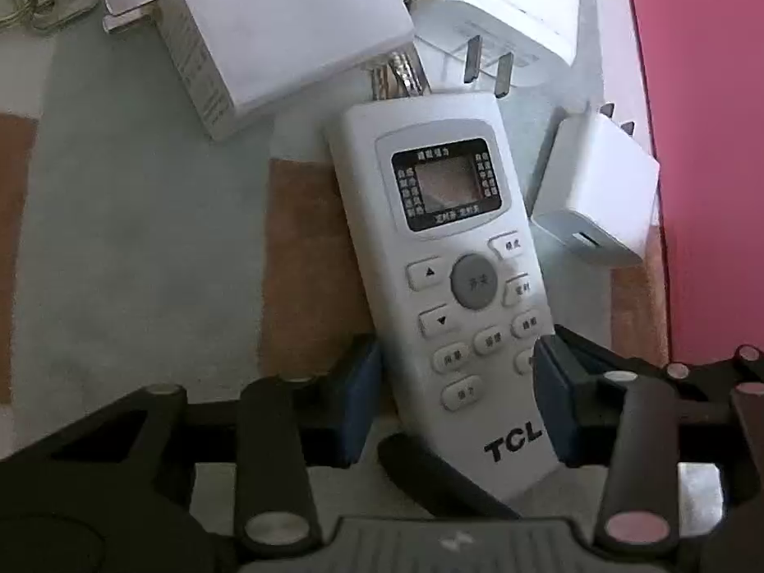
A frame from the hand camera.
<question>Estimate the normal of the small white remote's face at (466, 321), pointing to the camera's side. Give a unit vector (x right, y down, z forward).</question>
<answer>[0.43, -0.04, -0.90]</answer>
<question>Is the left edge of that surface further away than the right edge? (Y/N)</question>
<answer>N</answer>
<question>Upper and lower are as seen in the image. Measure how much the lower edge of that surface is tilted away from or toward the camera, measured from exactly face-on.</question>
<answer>0°</answer>
